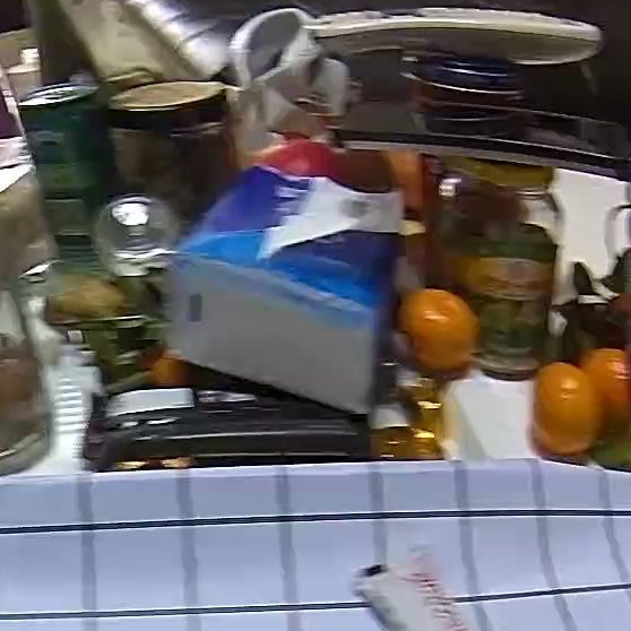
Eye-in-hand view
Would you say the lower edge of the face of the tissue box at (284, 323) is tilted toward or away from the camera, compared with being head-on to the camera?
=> Away.
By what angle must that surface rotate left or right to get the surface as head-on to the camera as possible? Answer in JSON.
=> {"turn": "right", "degrees": 14}
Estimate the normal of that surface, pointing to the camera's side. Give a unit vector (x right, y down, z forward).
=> (-0.20, 0.37, -0.91)
